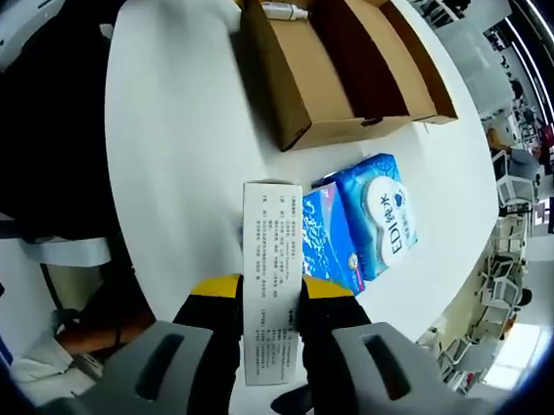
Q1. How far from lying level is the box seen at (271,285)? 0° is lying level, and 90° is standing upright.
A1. 3°

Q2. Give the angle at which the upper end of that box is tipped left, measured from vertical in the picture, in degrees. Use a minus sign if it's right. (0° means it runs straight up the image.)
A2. -2

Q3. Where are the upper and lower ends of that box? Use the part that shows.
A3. (274,182) and (266,385)

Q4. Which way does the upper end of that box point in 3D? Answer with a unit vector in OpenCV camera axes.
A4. (0.02, -1.00, 0.09)

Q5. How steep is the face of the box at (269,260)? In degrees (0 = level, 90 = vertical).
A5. 9°

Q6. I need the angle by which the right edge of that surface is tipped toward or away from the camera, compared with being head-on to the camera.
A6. 5° away from the camera

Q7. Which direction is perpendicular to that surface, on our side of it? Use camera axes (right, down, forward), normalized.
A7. (0.12, -0.06, -0.99)

